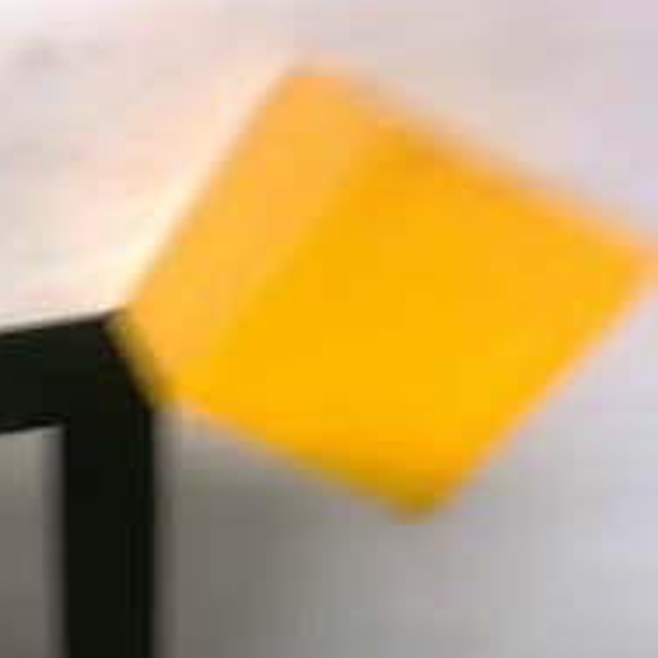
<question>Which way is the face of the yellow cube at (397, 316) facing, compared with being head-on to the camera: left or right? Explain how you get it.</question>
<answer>Normal (right, down, forward): x=0.30, y=0.29, z=-0.91
Result: Right.</answer>
